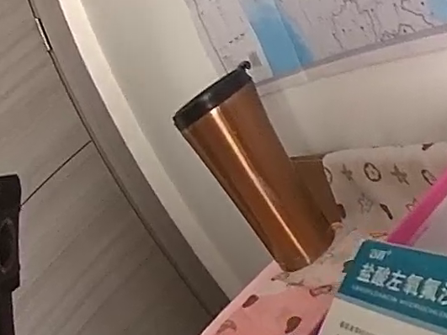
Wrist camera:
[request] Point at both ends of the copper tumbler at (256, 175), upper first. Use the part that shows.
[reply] (206, 86) and (313, 261)
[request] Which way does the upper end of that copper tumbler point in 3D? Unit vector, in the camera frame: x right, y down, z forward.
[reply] [-0.55, -0.80, -0.24]
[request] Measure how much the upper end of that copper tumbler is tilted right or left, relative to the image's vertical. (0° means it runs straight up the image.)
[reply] 32 degrees left
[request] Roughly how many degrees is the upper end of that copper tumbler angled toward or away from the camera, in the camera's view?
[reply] 17 degrees toward the camera
